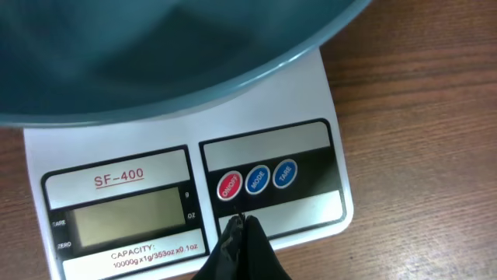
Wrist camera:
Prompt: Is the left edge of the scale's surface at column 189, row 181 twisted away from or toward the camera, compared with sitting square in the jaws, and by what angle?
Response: 7 degrees toward

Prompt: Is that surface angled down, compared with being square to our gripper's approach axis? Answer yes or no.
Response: no

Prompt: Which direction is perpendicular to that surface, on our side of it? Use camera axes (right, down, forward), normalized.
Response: x=0.12, y=-0.03, z=-0.99

